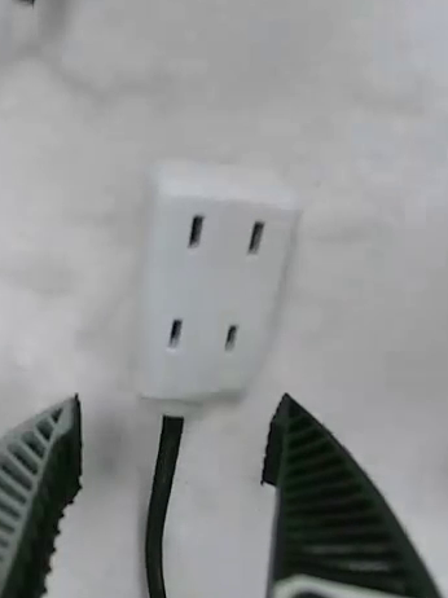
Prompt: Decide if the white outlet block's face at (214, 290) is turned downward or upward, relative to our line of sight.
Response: downward

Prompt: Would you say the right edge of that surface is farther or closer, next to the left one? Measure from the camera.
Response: farther

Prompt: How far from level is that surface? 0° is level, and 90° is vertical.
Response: 2°

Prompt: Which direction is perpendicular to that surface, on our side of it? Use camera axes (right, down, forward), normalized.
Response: x=0.26, y=0.45, z=-0.86

